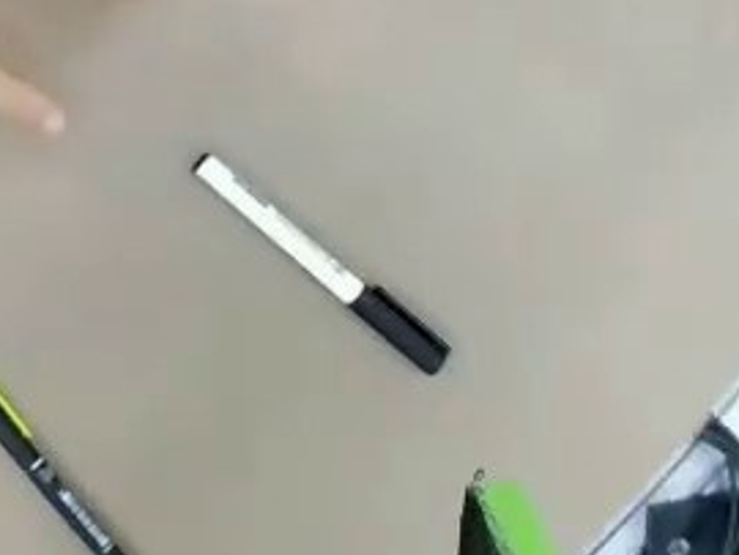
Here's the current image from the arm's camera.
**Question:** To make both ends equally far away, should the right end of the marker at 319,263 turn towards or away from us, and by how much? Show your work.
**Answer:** Ends: right 443,364; left 195,162
Axis, left to right (right, down, forward): (0.77, 0.63, 0.15)
Result: Turn it towards us by 6°.

